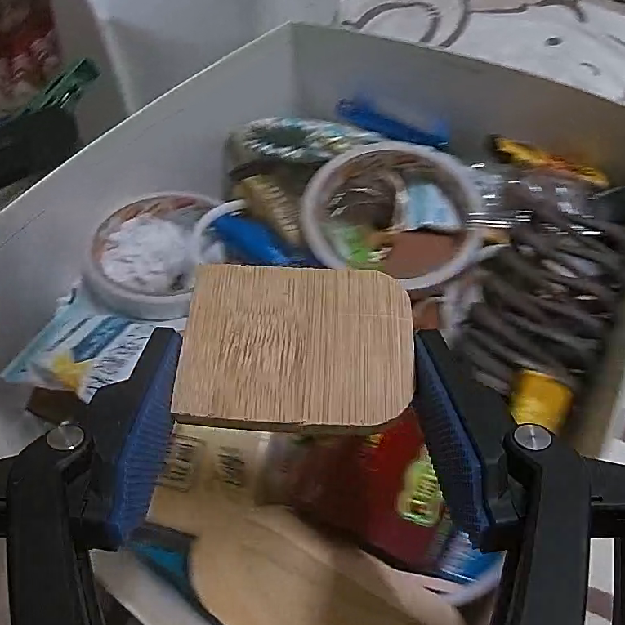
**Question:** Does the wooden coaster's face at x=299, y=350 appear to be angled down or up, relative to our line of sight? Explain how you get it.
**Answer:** Normal (right, down, forward): [0.00, -0.49, -0.87]
Result: Up

